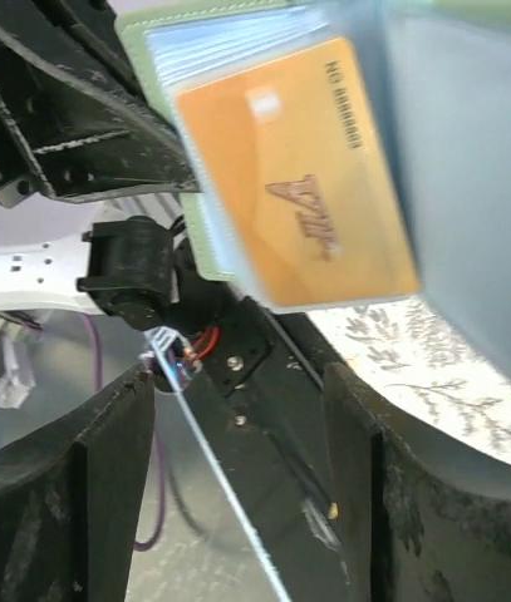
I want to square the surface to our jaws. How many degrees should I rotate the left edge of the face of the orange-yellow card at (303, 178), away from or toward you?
turn it 18° toward me

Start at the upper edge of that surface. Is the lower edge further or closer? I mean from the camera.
further

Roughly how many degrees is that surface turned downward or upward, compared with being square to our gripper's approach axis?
11° upward

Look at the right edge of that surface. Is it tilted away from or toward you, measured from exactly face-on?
toward me

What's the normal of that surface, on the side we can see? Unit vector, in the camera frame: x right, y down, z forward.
(-0.29, 0.59, -0.75)

